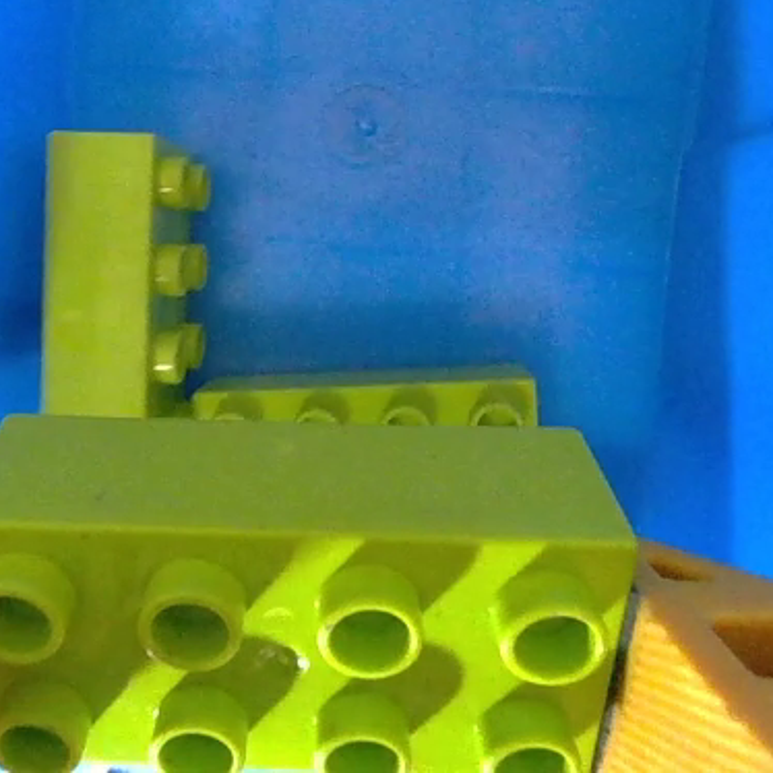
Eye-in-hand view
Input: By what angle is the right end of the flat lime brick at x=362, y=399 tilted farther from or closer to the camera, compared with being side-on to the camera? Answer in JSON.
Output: {"direction": "closer", "degrees": 1}
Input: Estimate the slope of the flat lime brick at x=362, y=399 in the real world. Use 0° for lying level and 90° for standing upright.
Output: 1 deg.
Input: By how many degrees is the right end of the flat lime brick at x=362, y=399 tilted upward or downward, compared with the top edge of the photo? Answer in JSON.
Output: {"direction": "up", "degrees": 1}
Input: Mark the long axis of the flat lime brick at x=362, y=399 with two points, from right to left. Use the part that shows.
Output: x=538, y=396 and x=193, y=402
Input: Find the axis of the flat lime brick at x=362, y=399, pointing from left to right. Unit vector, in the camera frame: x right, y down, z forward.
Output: [1.00, -0.03, 0.01]
